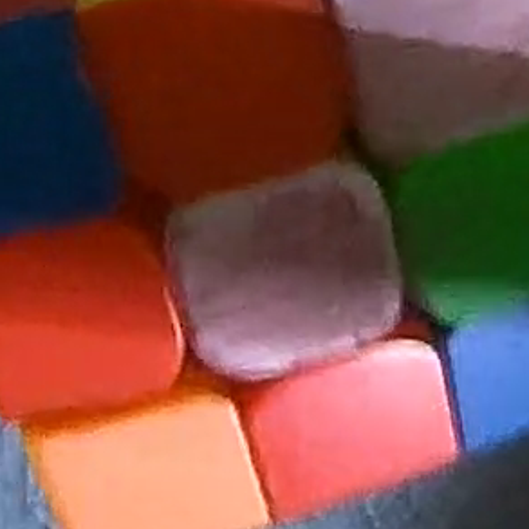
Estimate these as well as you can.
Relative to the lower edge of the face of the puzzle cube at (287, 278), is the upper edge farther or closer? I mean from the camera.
Closer.
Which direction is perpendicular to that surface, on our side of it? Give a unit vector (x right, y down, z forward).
(0.12, 0.42, -0.90)
